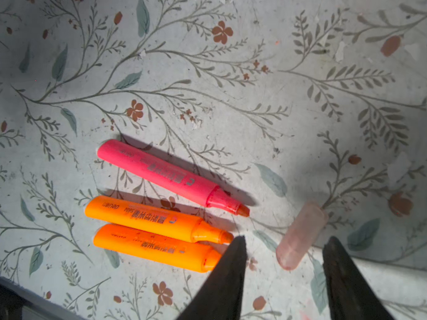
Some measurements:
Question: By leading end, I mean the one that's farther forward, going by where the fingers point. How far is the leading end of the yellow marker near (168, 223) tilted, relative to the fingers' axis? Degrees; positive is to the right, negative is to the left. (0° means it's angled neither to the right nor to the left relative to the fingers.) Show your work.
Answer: Ends: left (88, 203); right (232, 239)
Axis, right to left (right, down, forward): (-0.84, -0.15, 0.52)
Fingers: (0.27, -0.56, 0.78)
Result: -75

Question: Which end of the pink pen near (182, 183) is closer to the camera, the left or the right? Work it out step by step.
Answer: Ends: right (249, 213); left (100, 146)
Axis, left to right (right, down, forward): (0.82, 0.34, -0.45)
Result: The right end.

